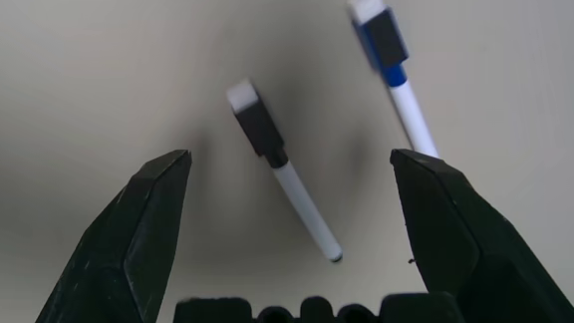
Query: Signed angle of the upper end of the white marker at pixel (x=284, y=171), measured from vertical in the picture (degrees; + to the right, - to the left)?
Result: -30
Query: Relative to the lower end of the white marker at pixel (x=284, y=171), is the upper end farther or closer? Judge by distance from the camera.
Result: closer
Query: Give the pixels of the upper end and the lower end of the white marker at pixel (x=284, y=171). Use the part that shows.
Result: (x=235, y=85) and (x=336, y=262)
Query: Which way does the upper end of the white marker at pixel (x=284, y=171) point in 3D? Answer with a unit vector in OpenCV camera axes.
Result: [-0.39, -0.69, -0.61]
